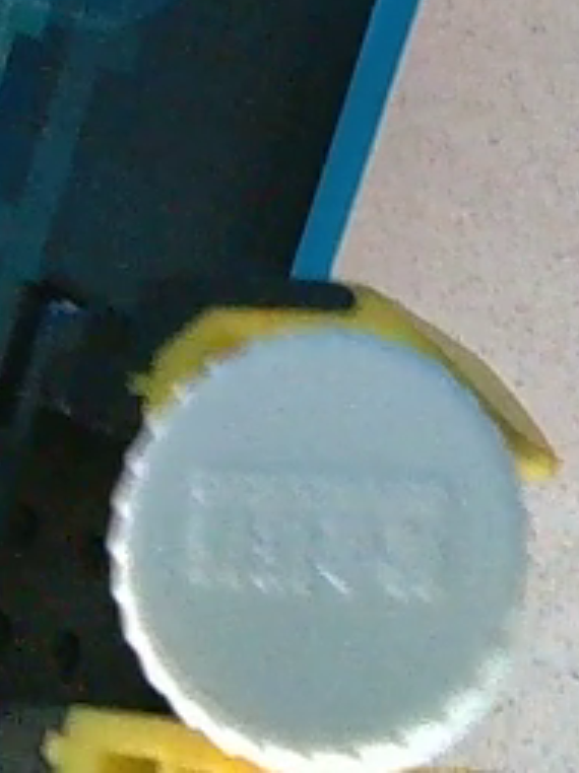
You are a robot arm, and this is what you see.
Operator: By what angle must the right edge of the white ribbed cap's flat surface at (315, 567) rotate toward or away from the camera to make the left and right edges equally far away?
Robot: Turn it 6° away from the camera
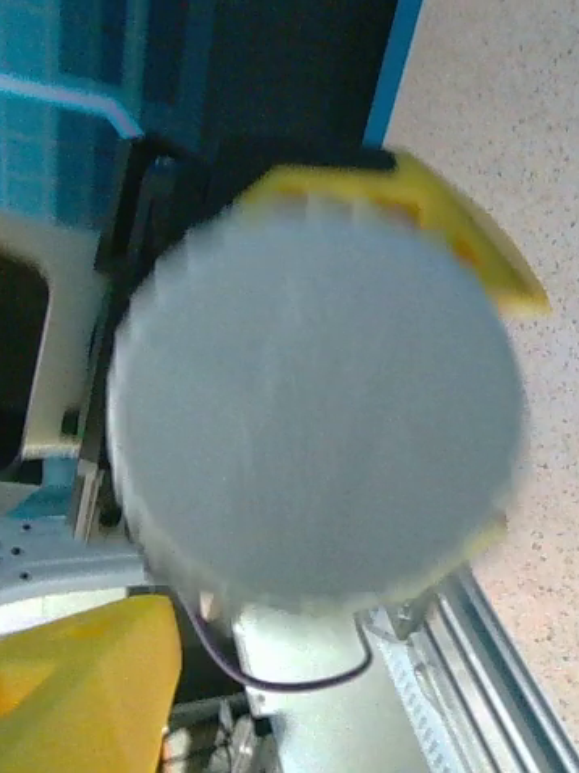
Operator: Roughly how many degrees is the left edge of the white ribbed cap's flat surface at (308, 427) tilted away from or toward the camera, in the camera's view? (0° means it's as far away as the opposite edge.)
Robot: 7° away from the camera
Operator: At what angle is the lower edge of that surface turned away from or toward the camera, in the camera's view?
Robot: 0°
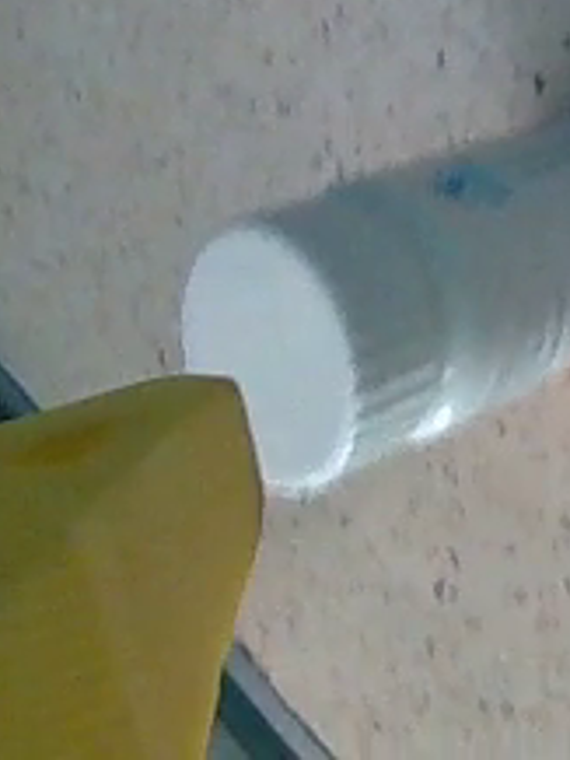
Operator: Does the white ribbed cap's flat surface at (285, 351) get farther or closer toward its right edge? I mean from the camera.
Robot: Closer
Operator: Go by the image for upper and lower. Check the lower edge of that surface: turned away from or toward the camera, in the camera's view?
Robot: Away from the camera
